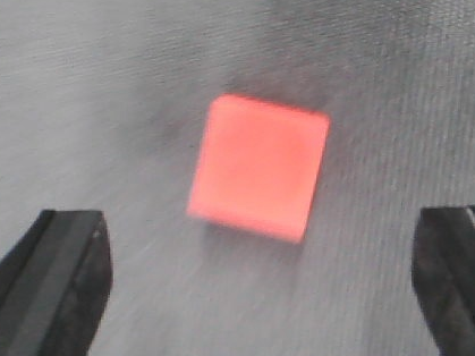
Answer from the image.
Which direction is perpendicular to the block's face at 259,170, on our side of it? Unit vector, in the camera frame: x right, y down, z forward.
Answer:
(-0.16, 0.10, -0.98)
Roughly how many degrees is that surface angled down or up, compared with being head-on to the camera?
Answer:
Down by 5 deg
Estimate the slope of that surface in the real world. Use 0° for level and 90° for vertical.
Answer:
6 deg
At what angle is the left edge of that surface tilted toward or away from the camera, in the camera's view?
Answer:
Away by 7 deg
